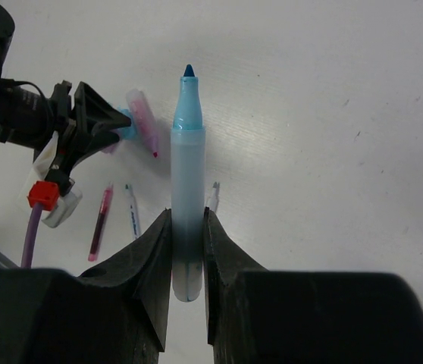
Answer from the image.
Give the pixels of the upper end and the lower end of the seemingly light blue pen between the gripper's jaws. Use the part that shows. (187, 64) and (187, 301)
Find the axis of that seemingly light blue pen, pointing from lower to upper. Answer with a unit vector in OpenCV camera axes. (0.02, -0.97, -0.25)
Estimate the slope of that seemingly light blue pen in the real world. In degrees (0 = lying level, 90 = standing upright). 15°
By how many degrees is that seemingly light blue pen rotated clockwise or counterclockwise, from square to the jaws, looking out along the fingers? Clockwise by 1°
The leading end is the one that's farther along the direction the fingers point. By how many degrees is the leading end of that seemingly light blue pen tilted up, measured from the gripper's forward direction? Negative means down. 54
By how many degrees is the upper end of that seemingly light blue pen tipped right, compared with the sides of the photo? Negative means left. 0
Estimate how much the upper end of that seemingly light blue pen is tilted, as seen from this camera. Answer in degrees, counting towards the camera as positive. 17
